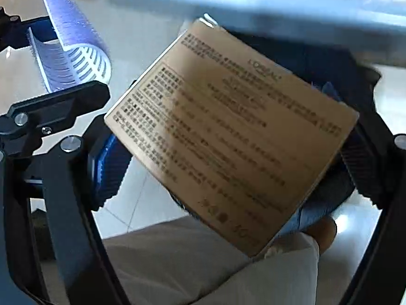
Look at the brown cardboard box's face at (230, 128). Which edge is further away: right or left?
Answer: left
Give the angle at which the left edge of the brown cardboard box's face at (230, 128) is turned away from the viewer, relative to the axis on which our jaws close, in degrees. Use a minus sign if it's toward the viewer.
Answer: 11
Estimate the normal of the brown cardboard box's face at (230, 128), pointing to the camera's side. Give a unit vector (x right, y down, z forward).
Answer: [-0.30, -0.12, -0.95]
